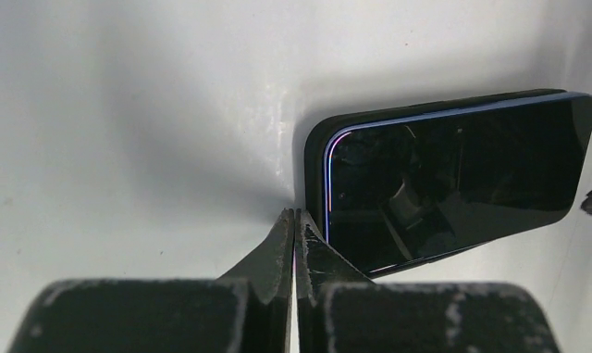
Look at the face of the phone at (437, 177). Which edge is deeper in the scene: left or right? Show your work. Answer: Normal (right, down, forward): (0.33, 0.30, -0.90)
Result: the right edge
